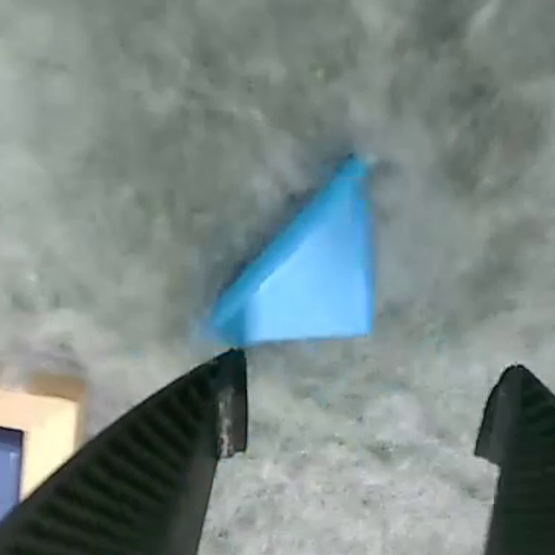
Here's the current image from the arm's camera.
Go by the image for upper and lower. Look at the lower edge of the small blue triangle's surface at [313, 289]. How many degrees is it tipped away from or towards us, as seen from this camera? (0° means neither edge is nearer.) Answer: Away by 26 deg.
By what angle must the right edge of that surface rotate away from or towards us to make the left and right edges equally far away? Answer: Turn it away from us by 2 deg.
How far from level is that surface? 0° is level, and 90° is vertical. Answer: 3 deg.
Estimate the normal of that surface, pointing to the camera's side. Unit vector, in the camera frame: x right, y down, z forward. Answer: (-0.08, 0.42, -0.91)
